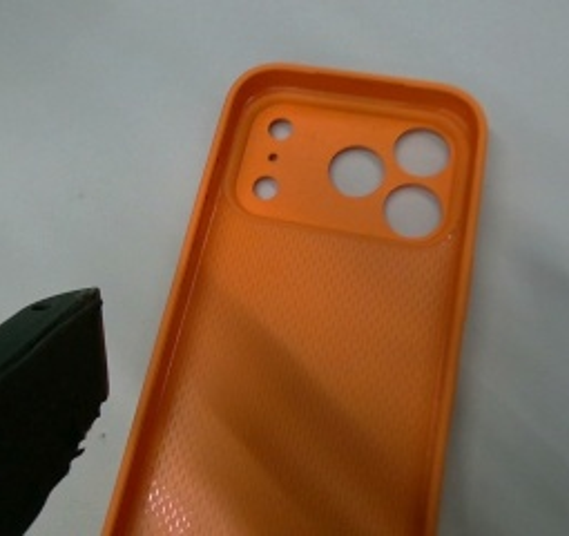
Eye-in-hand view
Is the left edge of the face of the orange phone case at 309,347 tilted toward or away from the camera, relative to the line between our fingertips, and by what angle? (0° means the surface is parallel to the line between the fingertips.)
6° away
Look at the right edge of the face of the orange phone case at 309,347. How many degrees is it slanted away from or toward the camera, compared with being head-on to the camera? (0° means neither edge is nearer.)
4° toward
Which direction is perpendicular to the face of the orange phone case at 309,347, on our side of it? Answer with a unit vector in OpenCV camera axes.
x=-0.11, y=-0.29, z=-0.95
